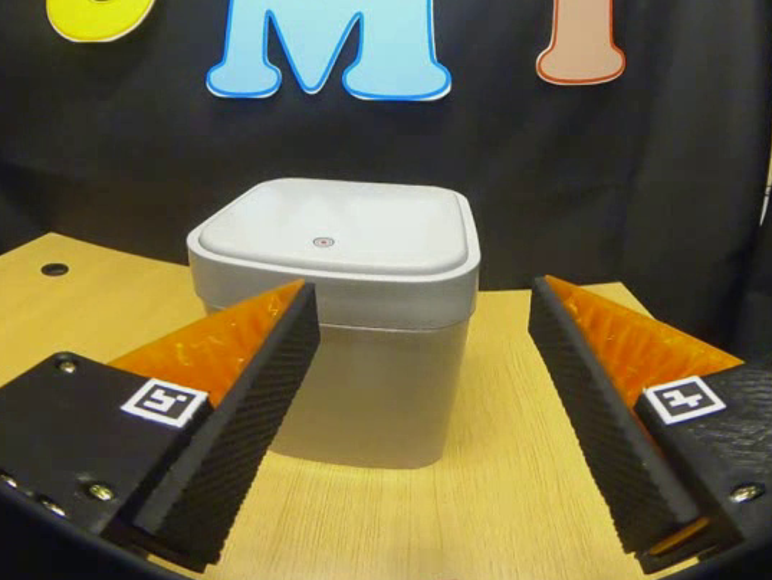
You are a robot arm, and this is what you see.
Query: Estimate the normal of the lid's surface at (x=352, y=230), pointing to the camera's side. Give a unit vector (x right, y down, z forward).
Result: [-0.01, -0.85, -0.53]
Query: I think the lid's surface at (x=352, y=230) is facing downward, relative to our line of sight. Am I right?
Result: No.
